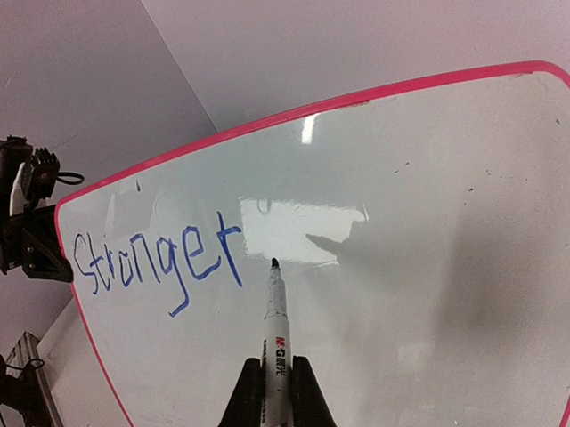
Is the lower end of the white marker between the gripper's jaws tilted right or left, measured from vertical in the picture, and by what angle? 0 degrees.
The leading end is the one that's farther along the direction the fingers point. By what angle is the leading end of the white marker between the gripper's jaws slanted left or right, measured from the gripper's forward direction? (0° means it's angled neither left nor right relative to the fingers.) 0 degrees.
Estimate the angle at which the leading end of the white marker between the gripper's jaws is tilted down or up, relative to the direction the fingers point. Down by 6 degrees.
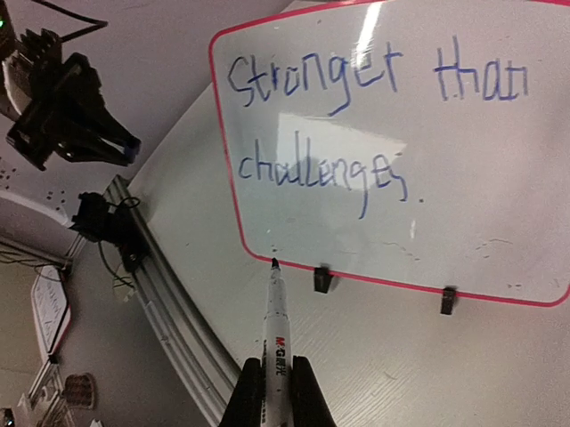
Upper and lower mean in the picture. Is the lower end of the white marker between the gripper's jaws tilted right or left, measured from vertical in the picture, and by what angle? 0 degrees.
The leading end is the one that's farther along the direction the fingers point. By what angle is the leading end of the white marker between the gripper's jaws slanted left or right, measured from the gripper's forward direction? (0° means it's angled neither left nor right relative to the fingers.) 0 degrees.
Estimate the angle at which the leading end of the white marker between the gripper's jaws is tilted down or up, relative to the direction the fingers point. Up by 4 degrees.
